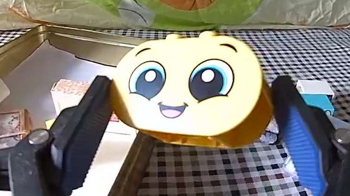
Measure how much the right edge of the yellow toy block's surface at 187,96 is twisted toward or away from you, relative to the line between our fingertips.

toward by 19 degrees

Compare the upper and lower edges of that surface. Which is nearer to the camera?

lower

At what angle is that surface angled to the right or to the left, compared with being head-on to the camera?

left by 20 degrees

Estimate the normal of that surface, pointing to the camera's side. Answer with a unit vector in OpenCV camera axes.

(-0.36, -0.38, -0.85)

